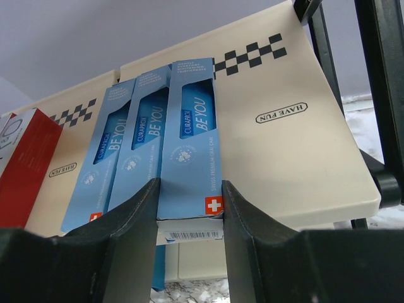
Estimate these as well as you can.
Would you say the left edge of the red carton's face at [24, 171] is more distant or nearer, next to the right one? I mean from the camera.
Nearer
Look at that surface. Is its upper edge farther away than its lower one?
Yes
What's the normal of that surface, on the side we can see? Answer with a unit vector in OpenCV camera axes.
[0.93, -0.26, -0.25]
